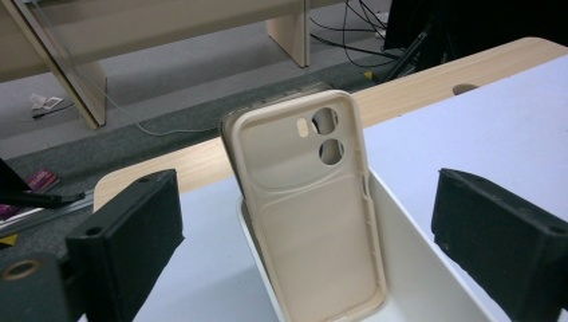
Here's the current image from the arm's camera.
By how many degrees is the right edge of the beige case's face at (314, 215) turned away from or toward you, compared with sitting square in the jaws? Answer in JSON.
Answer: {"direction": "away", "degrees": 15}
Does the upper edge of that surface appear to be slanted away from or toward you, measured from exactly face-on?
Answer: toward
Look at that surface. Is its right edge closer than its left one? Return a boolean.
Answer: false
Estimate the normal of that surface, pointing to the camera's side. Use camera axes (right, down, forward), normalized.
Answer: [0.26, 0.20, -0.94]
